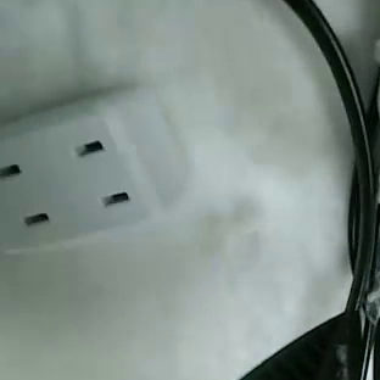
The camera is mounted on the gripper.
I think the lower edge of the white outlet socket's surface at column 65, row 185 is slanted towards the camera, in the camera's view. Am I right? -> no
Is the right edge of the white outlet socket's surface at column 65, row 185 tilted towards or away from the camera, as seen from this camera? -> towards
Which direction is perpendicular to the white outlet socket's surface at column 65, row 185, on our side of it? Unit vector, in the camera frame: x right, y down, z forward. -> (-0.33, 0.34, -0.88)
